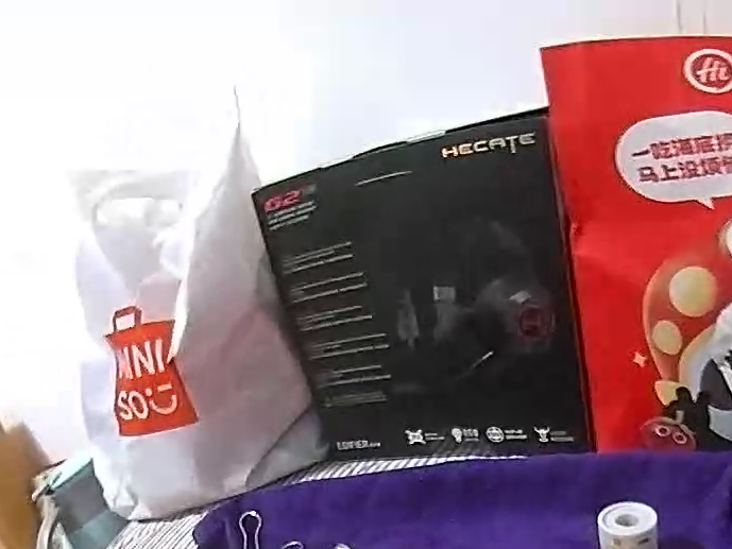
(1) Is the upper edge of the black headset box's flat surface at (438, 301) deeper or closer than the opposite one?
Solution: closer
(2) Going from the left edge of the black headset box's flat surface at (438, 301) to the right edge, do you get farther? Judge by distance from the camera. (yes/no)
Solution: no
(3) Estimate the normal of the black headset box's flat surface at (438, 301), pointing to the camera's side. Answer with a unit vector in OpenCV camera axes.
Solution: [-0.50, 0.26, -0.83]
